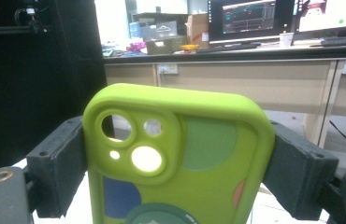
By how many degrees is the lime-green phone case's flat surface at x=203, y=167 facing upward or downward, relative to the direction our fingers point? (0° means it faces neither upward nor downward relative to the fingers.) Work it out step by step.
Normal (right, down, forward): (-0.04, 0.37, -0.93)
Fingers: (-0.11, -0.29, 0.95)
Result: 5° down
